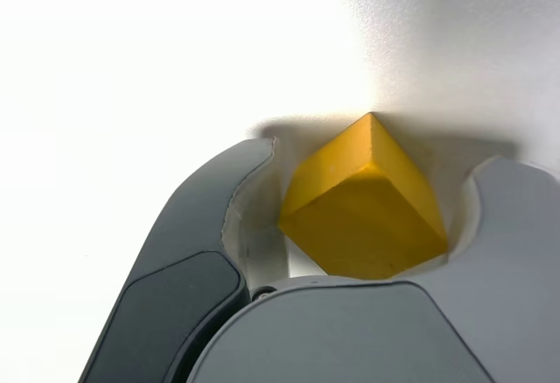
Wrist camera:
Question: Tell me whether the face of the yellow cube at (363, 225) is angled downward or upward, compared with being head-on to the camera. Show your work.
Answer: Normal (right, down, forward): x=-0.16, y=0.56, z=-0.81
Result: down

